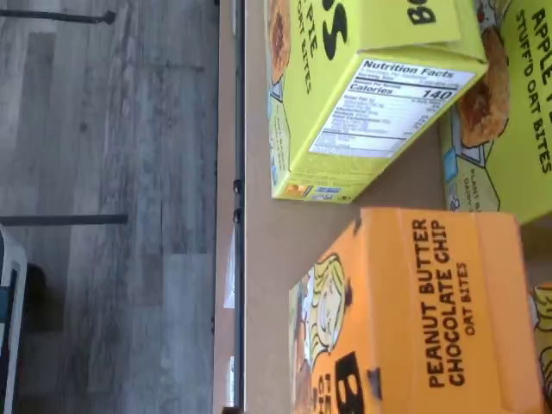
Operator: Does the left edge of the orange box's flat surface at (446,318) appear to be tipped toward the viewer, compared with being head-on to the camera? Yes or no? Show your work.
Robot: Normal (right, down, forward): x=0.11, y=-0.33, z=-0.94
Result: yes
